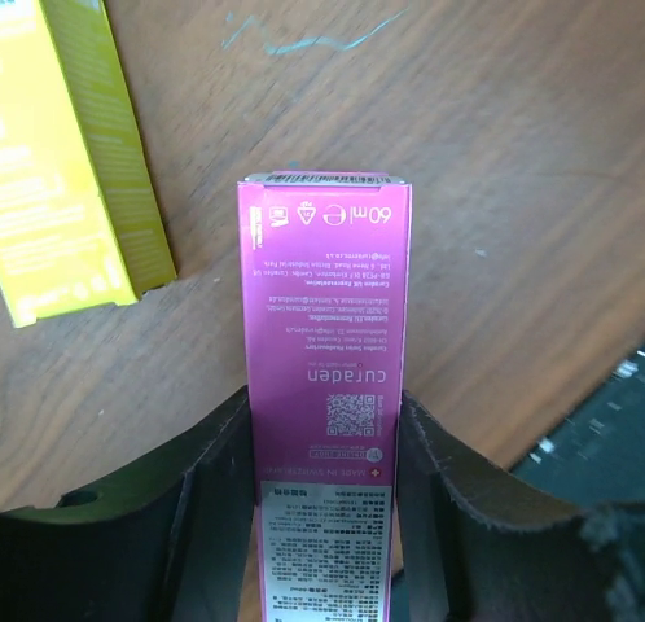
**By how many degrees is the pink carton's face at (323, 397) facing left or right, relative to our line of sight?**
Left by 4 degrees

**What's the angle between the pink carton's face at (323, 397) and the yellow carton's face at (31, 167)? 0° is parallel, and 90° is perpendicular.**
6 degrees

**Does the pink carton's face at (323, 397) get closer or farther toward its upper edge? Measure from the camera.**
Closer

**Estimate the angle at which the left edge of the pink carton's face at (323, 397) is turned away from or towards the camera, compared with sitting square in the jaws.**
Away from the camera by 1 degree

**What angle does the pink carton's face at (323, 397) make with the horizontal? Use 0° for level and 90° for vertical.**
8 degrees

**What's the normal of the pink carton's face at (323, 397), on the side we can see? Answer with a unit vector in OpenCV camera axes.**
x=-0.07, y=0.31, z=-0.95

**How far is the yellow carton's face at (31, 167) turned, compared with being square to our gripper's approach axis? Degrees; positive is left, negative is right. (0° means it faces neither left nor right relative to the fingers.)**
-2

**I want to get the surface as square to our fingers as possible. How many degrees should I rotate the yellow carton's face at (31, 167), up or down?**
Turn it down by 35 degrees

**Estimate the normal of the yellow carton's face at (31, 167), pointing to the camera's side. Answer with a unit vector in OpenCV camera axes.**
x=-0.03, y=0.22, z=-0.97

